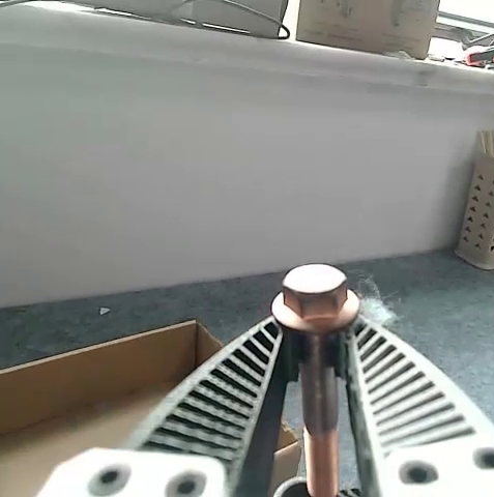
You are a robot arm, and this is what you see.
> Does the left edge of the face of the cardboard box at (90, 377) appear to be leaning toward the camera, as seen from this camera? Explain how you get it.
Normal (right, down, forward): [0.51, 0.36, -0.78]
Result: yes
